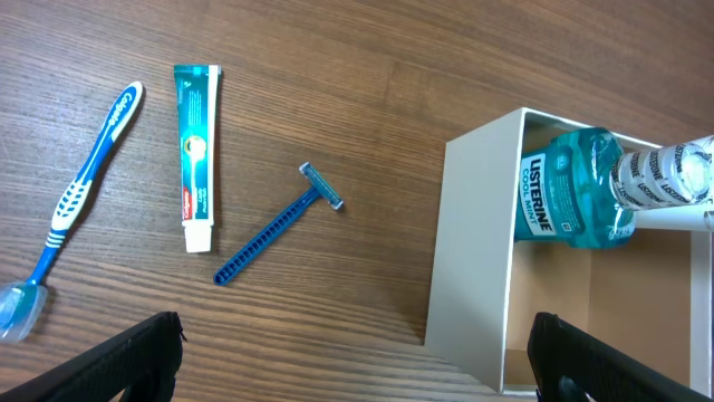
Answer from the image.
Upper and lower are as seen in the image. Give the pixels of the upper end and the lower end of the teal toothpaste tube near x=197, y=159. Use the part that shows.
x=195, y=62 and x=199, y=252
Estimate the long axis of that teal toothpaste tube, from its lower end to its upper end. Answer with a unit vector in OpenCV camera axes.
[-0.10, -0.98, 0.18]
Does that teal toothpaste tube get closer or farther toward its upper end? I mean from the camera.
Farther.
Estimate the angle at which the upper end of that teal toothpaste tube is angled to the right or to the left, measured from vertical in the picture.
1° to the left.
